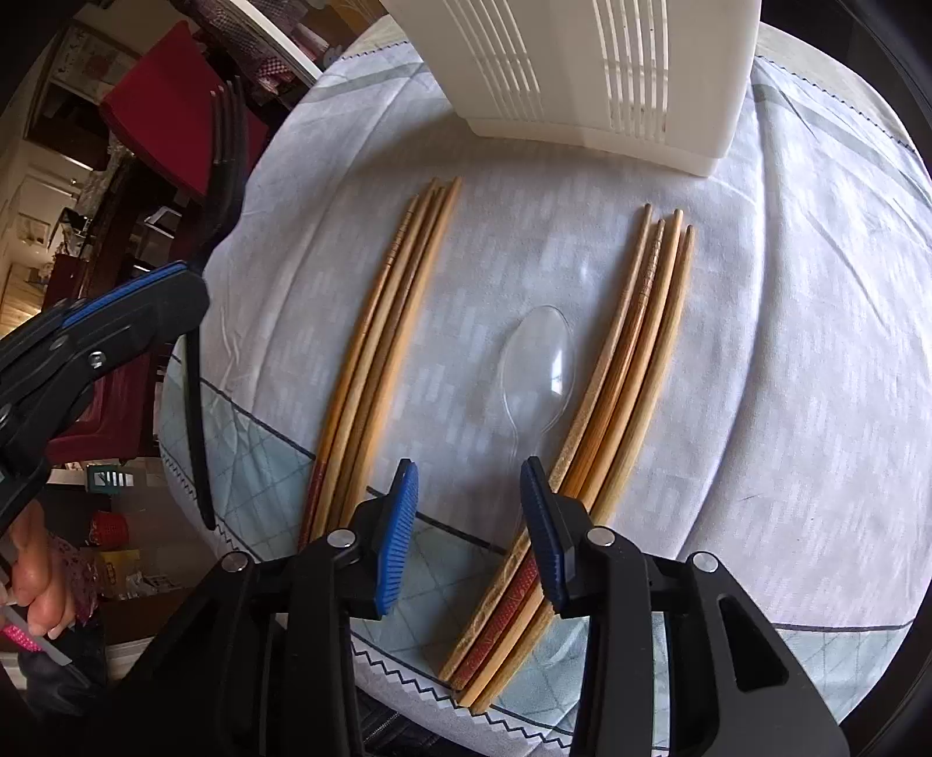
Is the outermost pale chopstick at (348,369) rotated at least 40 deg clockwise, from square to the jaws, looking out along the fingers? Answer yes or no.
No.

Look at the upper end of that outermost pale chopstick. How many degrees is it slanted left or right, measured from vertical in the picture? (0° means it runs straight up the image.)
Right by 18 deg.

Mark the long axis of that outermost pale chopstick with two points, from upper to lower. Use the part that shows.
(416,196) and (300,549)

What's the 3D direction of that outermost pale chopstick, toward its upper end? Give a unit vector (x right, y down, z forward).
[0.32, -0.95, 0.03]

